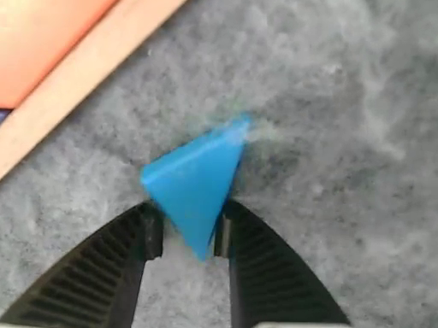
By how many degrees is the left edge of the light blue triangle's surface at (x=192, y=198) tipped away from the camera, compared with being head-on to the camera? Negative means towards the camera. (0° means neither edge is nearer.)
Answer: -2
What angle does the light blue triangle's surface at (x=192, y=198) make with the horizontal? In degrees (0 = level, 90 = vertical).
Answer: 4°
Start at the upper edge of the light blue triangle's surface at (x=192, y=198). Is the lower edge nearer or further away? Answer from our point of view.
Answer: further away
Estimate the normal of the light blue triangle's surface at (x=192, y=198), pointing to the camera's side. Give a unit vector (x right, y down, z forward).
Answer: x=0.09, y=0.50, z=-0.86
